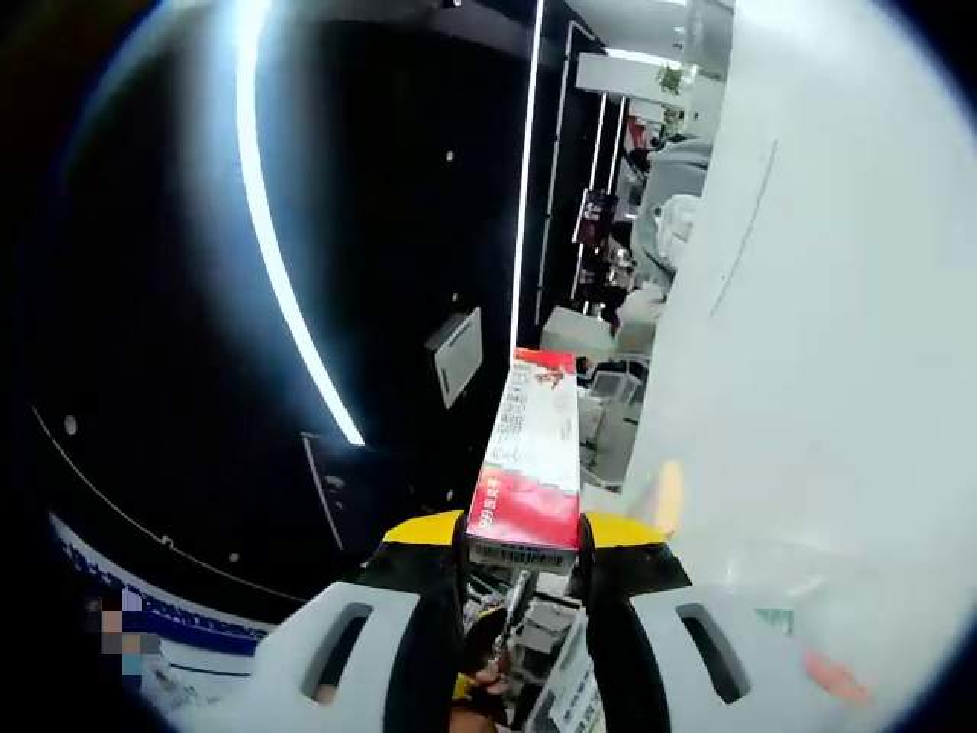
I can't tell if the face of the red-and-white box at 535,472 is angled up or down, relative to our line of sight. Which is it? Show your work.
Normal (right, down, forward): [0.01, -0.85, -0.53]
Result: Up
